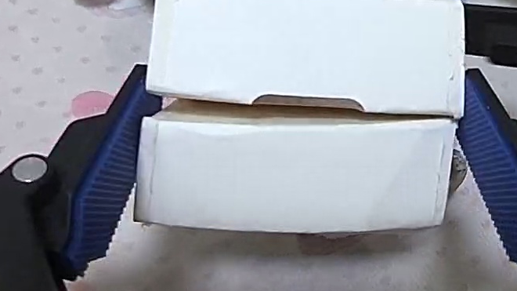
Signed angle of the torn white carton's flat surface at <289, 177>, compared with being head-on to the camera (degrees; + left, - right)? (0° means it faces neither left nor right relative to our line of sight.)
-6
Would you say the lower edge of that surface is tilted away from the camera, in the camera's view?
Yes
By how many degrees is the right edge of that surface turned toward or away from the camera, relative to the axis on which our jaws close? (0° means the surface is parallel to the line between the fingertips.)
Away by 7°
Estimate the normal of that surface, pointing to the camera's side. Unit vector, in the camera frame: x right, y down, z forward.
[0.03, 0.15, -0.99]
